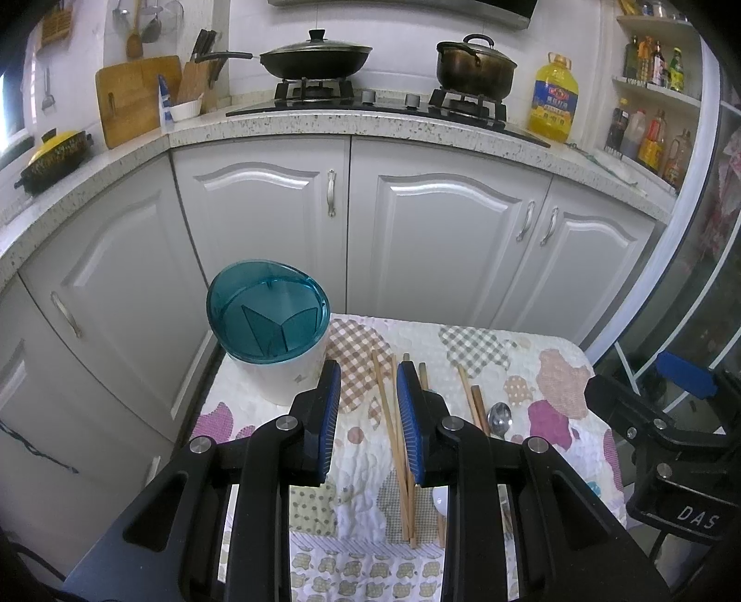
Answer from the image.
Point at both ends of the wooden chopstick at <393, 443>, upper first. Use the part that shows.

<374, 349> and <411, 534>

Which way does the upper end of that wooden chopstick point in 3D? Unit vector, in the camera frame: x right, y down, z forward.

x=-0.15, y=-0.70, z=0.70

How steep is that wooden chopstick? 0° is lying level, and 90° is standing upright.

1 deg.

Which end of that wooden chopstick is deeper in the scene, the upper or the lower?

Upper.

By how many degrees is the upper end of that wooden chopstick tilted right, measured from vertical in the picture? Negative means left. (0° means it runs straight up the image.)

-11

